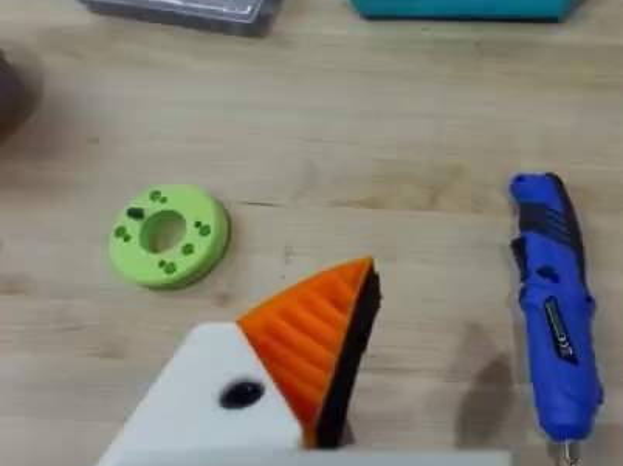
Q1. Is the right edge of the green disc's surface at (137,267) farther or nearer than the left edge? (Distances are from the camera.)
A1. Nearer

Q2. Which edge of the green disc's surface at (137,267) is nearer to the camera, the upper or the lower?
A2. The lower edge

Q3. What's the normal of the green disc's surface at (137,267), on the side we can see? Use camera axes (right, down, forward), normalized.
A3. x=-0.31, y=-0.36, z=-0.88

